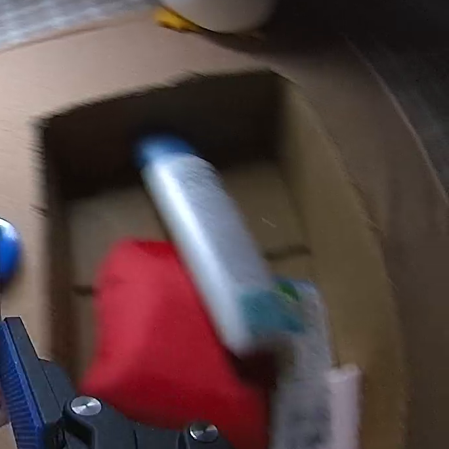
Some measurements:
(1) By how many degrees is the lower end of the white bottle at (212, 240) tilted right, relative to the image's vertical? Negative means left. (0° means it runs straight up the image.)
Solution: 26
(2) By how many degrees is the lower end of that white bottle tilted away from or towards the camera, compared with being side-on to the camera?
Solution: Towards the camera by 33 degrees
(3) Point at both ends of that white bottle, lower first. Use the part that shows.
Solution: (260, 353) and (150, 133)
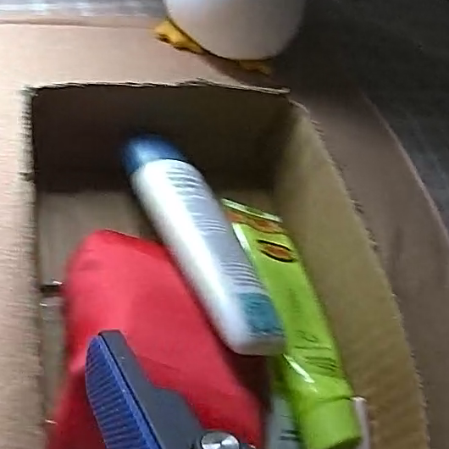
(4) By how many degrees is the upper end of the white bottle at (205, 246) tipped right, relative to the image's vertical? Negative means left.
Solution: -29
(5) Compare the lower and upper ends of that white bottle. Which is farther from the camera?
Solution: The upper end
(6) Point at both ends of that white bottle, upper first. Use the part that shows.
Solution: (137, 135) and (265, 362)
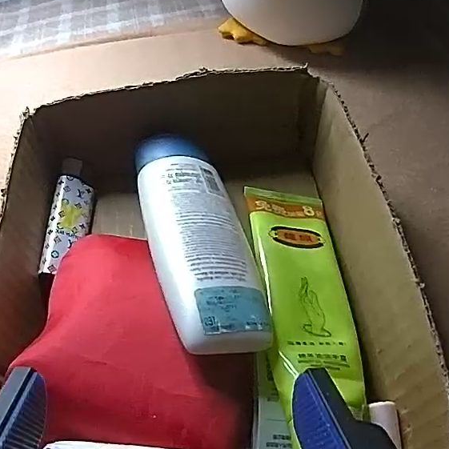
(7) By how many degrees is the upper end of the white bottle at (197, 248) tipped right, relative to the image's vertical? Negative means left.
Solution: -21
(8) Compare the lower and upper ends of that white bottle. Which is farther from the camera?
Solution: The upper end
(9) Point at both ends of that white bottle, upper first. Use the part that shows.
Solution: (154, 137) and (240, 360)
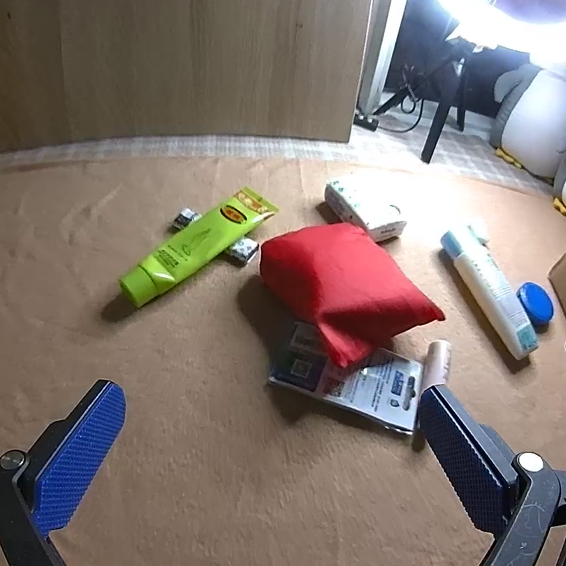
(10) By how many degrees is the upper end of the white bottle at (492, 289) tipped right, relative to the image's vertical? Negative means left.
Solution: -32
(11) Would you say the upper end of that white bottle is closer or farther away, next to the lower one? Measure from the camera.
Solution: Farther away
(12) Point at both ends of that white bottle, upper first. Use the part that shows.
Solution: (448, 225) and (530, 356)
